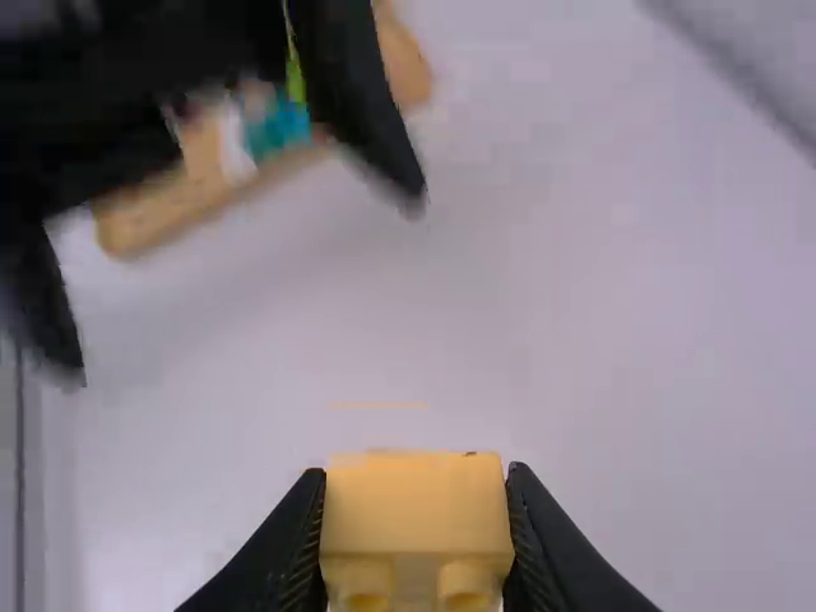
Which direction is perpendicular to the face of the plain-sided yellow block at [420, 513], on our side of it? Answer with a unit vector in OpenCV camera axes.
x=-0.04, y=-0.71, z=-0.70

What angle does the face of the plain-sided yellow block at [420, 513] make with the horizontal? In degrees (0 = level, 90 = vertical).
26°.

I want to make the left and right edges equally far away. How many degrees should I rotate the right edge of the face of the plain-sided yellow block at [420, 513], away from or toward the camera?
Turn it away from the camera by 1°.

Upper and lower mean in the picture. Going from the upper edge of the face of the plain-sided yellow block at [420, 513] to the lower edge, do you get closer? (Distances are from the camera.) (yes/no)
Yes.

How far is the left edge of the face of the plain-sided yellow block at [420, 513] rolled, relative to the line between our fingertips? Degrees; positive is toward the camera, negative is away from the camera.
-1

